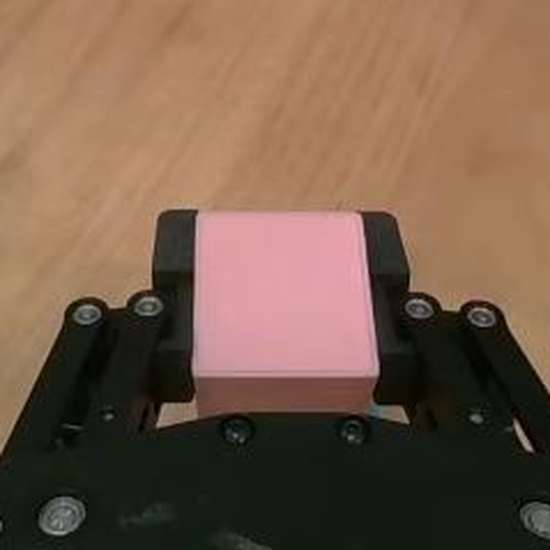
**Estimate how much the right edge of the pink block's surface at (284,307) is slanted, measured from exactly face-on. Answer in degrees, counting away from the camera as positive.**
3

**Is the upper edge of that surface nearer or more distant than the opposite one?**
More distant.

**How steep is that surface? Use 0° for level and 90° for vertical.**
6 degrees.

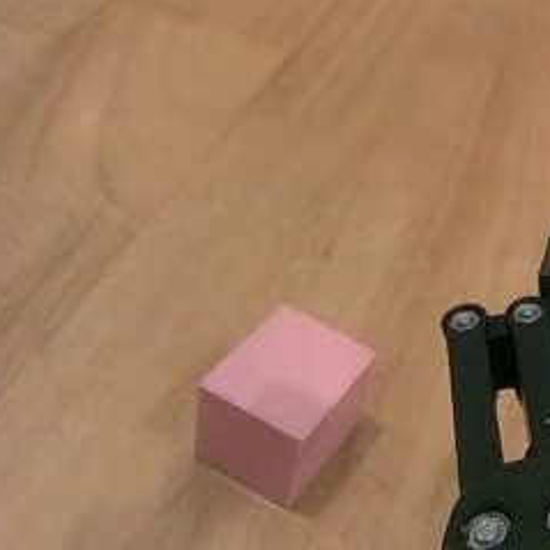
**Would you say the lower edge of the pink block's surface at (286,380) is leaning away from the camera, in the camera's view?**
No.

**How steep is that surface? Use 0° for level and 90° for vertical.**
0 degrees.

